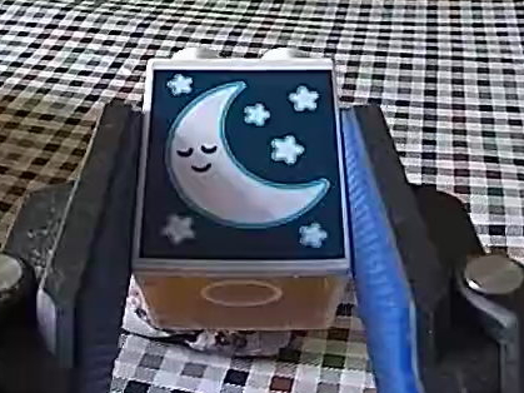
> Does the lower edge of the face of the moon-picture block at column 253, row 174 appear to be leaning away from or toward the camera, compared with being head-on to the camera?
Toward.
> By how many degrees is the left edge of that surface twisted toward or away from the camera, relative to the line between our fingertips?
Away by 1 degree.
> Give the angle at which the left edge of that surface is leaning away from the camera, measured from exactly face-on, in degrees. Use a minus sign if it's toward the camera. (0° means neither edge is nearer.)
0
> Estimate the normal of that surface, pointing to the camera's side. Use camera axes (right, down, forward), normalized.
(0.01, -0.43, -0.90)
